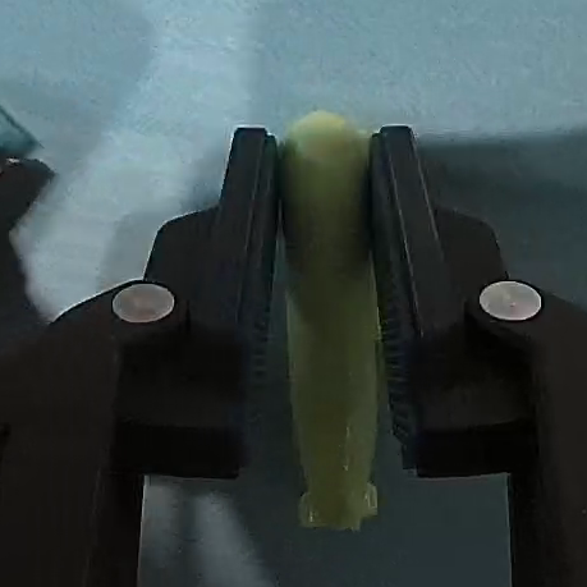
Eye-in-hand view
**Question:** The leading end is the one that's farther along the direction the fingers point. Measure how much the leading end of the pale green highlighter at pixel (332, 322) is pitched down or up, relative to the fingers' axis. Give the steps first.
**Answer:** Ends: upper (318, 112); lower (346, 529)
Axis, lower to upper (right, down, forward): x=-0.06, y=-0.97, z=-0.24
Fingers: x=0.03, y=-0.64, z=0.77
Result: 64 deg up

